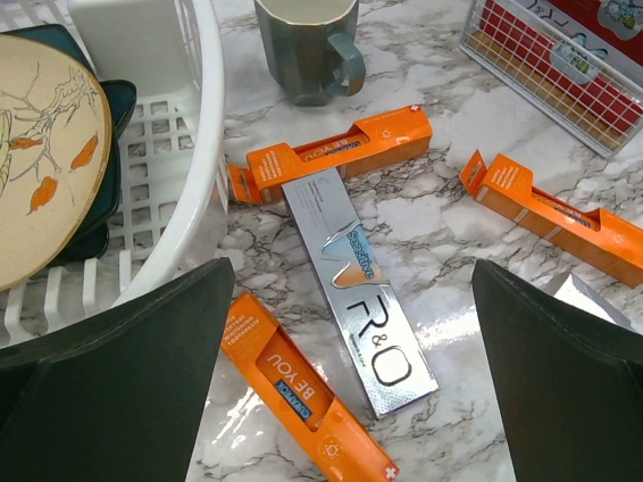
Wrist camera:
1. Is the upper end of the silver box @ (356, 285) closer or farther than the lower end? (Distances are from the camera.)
Farther.
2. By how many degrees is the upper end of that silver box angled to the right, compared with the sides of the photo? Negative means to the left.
-23
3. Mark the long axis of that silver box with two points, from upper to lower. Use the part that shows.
(309, 173) and (407, 405)
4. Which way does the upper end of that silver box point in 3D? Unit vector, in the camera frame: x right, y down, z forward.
x=-0.35, y=-0.86, z=0.37
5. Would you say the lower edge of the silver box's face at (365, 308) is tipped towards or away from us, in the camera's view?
Towards.
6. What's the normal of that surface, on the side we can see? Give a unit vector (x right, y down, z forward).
x=0.00, y=-0.39, z=-0.92
